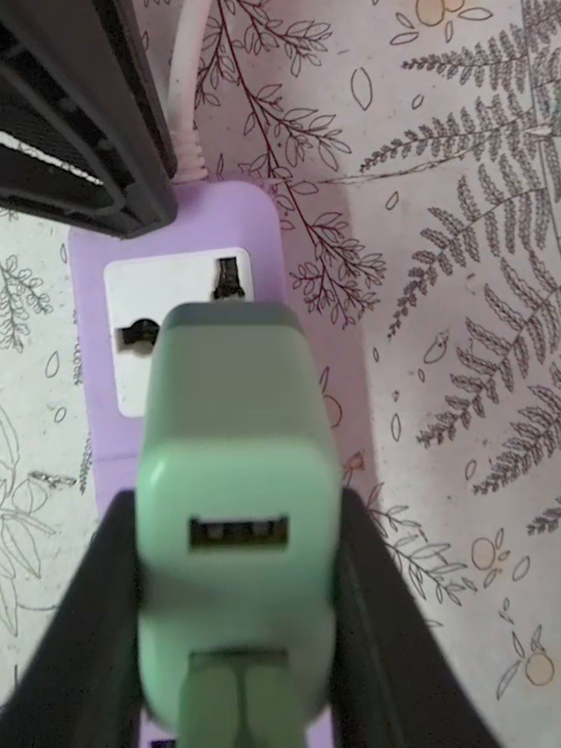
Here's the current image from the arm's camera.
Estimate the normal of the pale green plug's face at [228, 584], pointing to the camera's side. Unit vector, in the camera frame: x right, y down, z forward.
x=0.09, y=0.41, z=-0.91
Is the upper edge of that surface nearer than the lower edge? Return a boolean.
True
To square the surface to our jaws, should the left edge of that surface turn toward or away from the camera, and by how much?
Turn it 1 degree away from the camera
